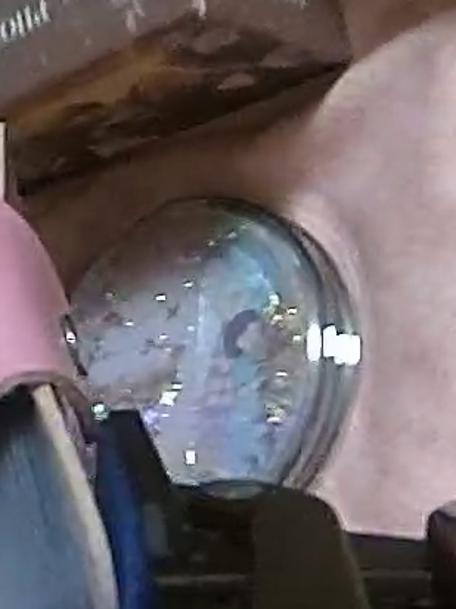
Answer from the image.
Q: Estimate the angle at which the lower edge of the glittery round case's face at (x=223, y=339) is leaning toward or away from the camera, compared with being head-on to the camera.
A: 17° toward
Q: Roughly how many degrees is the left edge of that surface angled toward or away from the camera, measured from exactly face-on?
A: 18° away
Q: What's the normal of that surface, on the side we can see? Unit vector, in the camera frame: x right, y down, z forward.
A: (-0.30, -0.31, -0.90)
